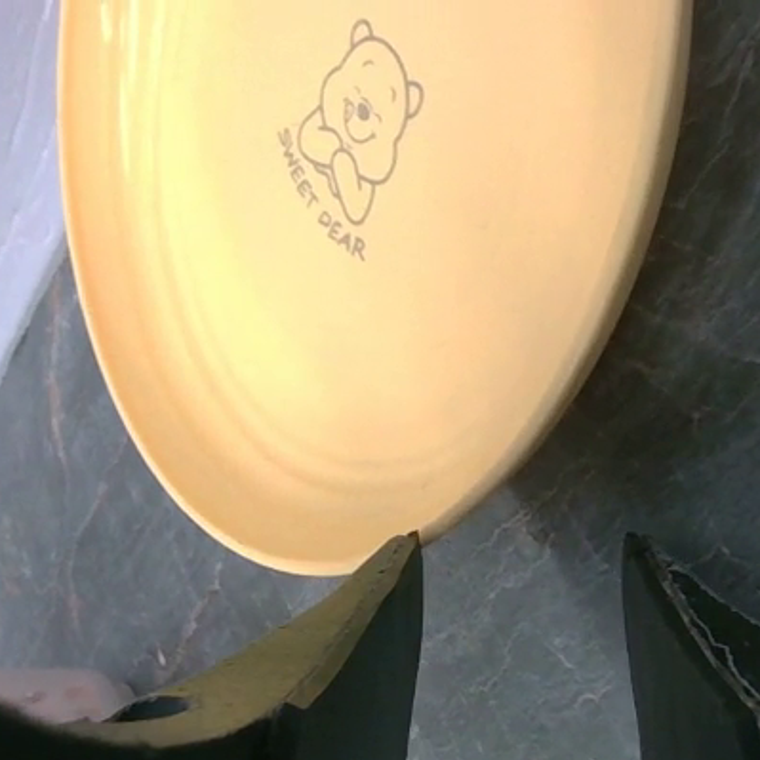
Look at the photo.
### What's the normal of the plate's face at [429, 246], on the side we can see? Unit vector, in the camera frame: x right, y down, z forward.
(-0.75, 0.04, -0.66)

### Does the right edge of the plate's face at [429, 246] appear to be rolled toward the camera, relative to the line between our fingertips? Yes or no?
yes

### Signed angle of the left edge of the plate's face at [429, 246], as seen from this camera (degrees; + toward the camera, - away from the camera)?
-45

